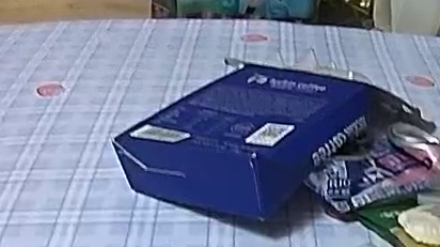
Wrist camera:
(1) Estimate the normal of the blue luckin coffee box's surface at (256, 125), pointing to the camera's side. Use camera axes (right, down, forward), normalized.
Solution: (-0.09, -0.91, -0.41)
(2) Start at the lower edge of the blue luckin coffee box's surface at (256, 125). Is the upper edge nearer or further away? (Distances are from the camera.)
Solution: further away
